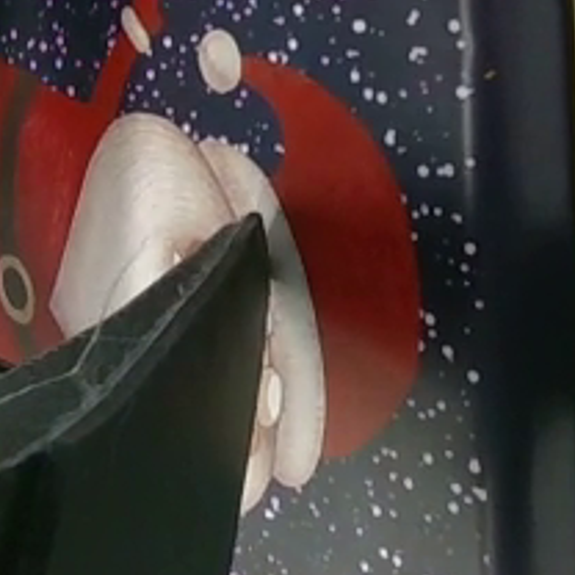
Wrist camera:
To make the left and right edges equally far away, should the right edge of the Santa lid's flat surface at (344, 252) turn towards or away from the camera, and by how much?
Turn it away from the camera by 46 deg.
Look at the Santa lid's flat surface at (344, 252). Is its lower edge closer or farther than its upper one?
Farther.
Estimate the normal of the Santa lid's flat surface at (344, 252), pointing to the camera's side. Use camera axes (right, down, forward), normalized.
[-0.73, 0.29, -0.63]
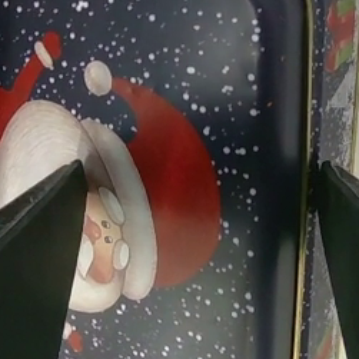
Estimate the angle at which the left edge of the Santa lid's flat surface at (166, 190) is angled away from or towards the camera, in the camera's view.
Away by 36 deg.
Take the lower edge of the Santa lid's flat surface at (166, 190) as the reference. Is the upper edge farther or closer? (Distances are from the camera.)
Closer.
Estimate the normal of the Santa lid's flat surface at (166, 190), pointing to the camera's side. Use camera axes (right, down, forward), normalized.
[-0.53, 0.34, -0.78]
